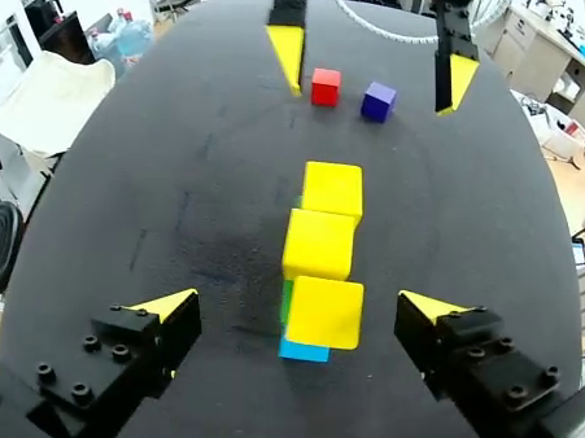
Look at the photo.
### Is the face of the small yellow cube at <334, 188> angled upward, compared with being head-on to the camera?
yes

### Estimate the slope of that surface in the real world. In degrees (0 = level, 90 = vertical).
2 degrees

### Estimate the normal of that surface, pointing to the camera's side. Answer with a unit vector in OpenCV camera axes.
[-0.01, -0.40, -0.92]

